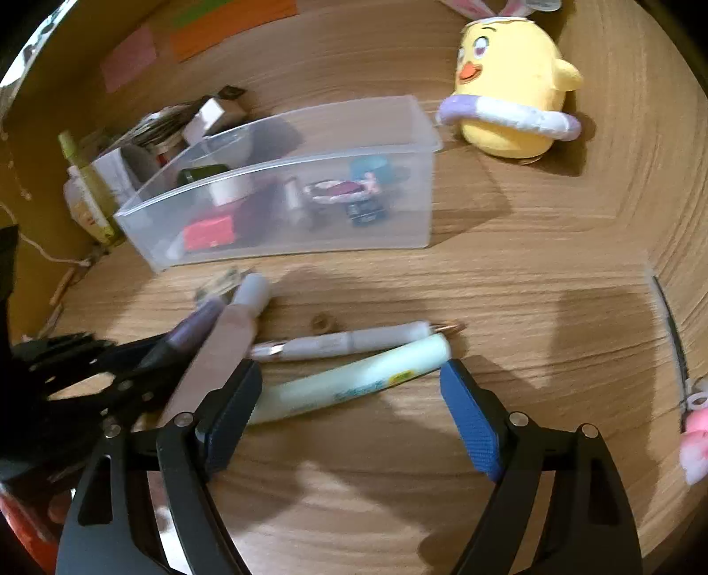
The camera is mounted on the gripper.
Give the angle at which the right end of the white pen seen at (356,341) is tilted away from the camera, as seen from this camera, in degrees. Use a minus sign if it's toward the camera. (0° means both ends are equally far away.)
-4
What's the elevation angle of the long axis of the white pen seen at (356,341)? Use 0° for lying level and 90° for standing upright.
1 degree.
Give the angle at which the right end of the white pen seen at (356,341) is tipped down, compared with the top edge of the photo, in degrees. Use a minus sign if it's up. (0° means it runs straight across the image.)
-9
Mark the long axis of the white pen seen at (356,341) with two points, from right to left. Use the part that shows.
(463,322) and (249,355)
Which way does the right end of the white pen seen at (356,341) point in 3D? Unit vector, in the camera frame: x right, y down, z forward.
(0.99, -0.16, -0.05)
